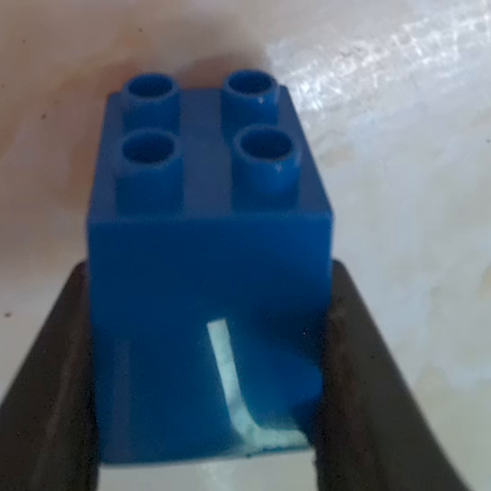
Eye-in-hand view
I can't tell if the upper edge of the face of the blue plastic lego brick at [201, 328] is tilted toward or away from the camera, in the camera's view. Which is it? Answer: Toward the camera.
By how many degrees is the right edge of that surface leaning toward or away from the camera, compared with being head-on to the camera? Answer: 3 degrees away from the camera.
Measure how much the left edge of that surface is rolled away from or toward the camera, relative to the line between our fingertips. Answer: 3 degrees toward the camera.
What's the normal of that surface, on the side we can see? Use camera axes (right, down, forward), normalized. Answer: [0.11, 0.54, -0.84]
